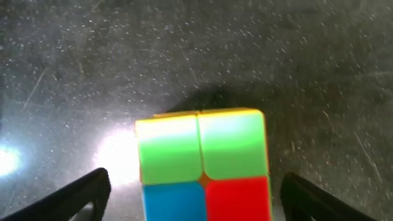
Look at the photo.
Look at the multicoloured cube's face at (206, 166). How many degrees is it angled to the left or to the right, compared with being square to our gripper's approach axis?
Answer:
1 degree left.
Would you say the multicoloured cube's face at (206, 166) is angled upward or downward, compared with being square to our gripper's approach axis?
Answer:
Up.
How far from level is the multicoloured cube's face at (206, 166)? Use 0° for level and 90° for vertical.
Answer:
2 degrees.
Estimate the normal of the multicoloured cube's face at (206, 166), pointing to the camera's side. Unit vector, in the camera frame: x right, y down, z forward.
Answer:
[-0.01, 0.05, -1.00]
